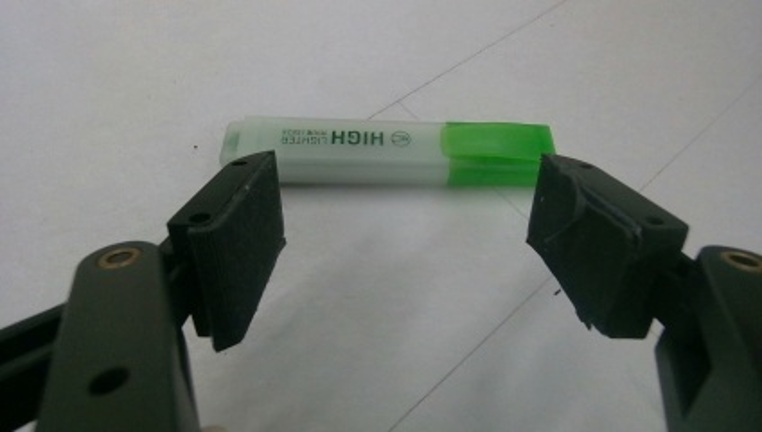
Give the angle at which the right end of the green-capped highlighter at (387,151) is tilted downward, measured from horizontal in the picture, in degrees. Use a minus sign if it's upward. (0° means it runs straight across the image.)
2
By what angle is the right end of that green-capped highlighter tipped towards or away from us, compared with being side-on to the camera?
1 degree away
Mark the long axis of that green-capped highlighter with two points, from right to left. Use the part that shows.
(553,159) and (221,145)
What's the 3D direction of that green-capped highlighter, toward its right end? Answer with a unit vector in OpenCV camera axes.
x=1.00, y=0.04, z=0.00
